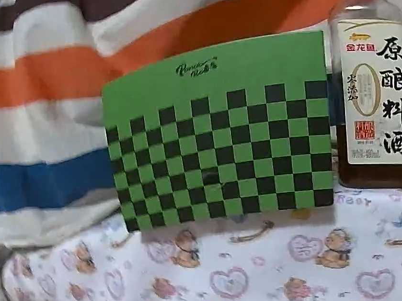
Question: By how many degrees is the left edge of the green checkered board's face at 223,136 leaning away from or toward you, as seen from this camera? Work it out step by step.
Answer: Normal (right, down, forward): (-0.33, 0.10, -0.94)
Result: away by 15 deg

